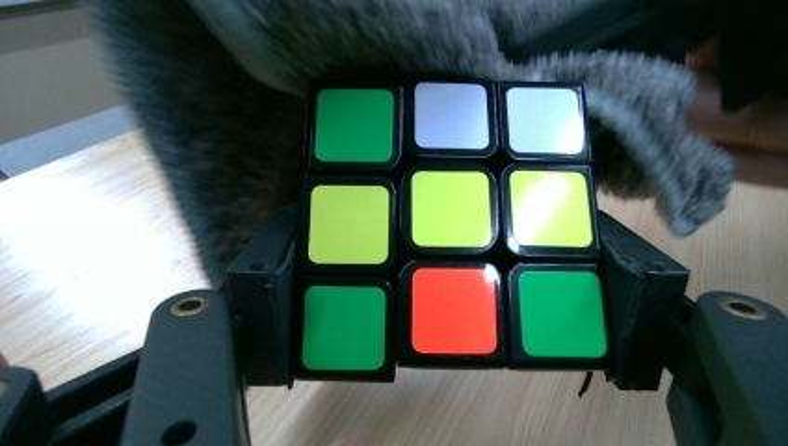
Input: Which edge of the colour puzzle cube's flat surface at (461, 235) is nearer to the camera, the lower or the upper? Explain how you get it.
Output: Normal (right, down, forward): [-0.03, -0.26, -0.97]
Result: The lower edge.
